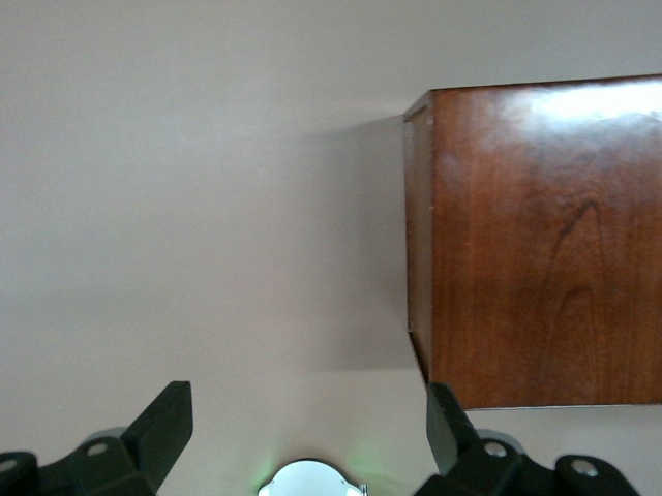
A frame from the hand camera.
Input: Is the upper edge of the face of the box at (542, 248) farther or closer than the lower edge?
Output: closer
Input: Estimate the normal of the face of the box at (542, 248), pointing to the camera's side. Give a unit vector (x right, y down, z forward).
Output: (-0.06, 0.20, -0.98)
